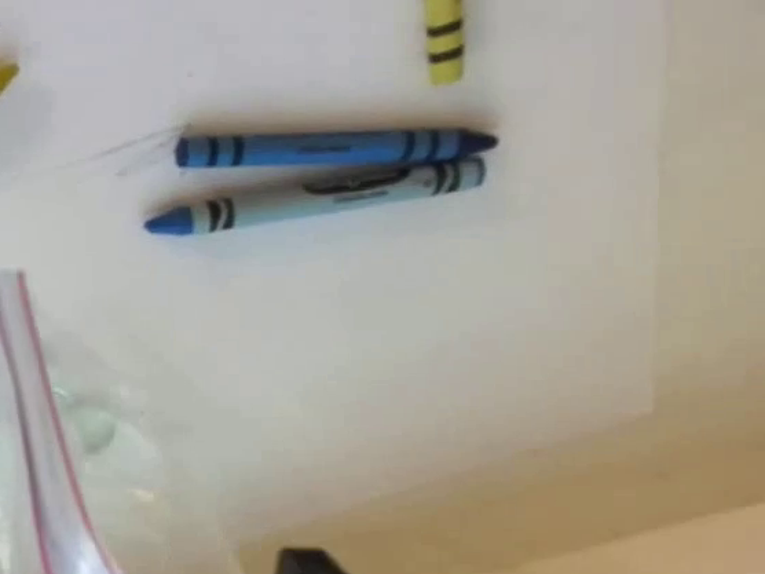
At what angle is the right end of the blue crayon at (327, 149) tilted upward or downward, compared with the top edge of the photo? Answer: 2° upward
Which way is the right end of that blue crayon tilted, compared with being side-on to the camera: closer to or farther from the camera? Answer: Farther from the camera
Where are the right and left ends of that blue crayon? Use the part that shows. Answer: (497, 145) and (175, 153)
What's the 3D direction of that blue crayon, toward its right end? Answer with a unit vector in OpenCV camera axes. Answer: x=0.90, y=0.01, z=0.44
